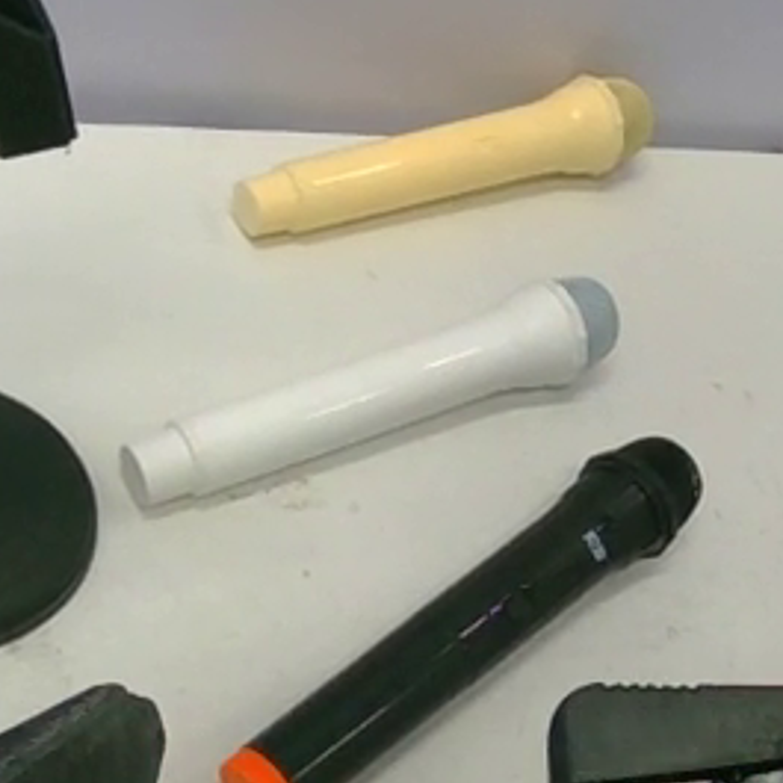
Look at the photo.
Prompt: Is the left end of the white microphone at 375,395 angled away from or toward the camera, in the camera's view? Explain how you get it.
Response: Ends: left 126,482; right 617,311
Axis, right to left (right, down, forward): (-0.84, 0.30, -0.45)
Result: Toward.

